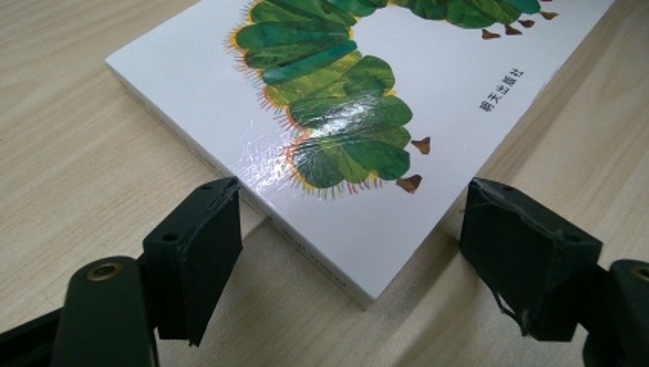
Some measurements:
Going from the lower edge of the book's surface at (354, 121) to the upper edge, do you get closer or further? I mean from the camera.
Further.

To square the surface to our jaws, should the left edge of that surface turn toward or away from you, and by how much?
0°.

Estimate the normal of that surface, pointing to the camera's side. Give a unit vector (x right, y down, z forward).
x=0.01, y=-0.46, z=-0.89

